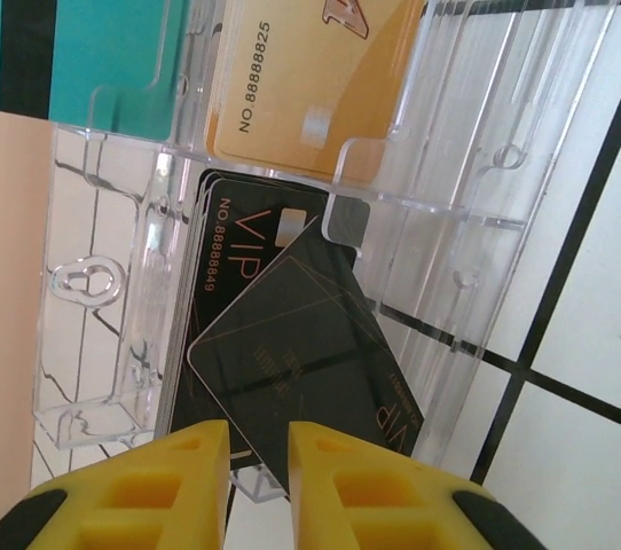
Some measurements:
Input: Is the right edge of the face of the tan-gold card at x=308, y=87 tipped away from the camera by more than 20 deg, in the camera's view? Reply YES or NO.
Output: YES
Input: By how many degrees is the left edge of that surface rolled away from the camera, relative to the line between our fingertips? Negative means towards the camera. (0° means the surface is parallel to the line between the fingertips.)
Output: -27
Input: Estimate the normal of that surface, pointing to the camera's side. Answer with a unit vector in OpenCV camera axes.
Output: (0.54, 0.32, -0.77)
